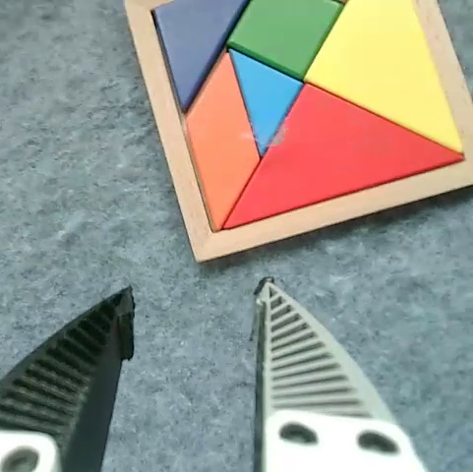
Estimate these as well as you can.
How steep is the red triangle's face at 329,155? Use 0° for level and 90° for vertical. 0°.
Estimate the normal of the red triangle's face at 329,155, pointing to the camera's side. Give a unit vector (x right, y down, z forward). [0.03, -0.05, -1.00]
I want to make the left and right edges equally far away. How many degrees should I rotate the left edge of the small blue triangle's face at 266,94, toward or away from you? Turn it 4° away from me.
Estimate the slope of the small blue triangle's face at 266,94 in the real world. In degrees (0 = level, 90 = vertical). 1°.
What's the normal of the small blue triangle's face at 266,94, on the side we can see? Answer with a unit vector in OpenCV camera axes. [0.02, -0.05, -1.00]
